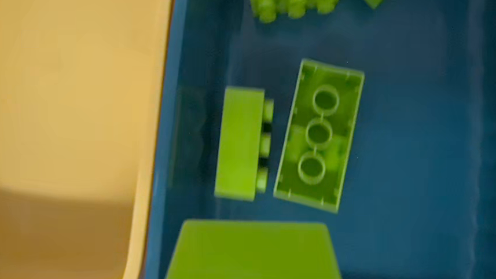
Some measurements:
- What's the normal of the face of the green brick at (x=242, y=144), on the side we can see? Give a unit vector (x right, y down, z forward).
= (-0.03, 0.00, -1.00)
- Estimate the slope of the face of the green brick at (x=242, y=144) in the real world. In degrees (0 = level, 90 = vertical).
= 2°
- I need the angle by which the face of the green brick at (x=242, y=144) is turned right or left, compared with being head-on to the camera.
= 3° left
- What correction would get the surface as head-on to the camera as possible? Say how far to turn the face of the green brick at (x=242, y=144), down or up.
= Turn it 1° up
